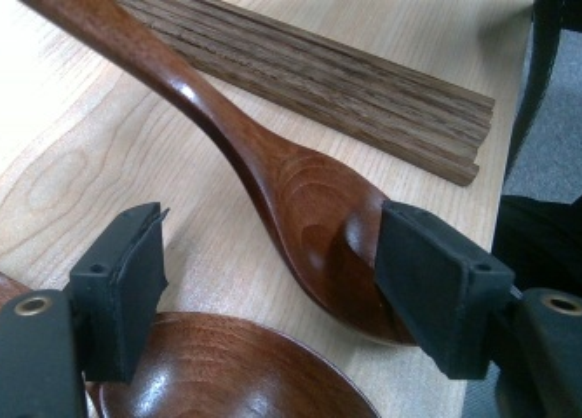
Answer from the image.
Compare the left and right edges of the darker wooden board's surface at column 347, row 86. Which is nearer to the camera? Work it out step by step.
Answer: Normal (right, down, forward): (0.16, -0.47, -0.87)
Result: Left.
